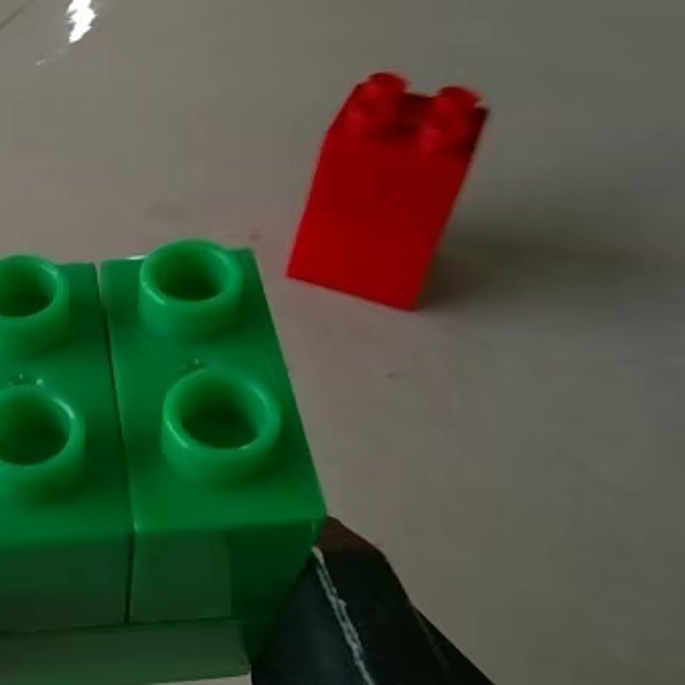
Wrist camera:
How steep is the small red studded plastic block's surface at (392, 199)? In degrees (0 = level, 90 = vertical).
82 degrees
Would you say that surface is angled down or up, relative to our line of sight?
Down
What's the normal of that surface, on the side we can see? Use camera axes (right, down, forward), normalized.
[-0.06, 0.50, -0.86]
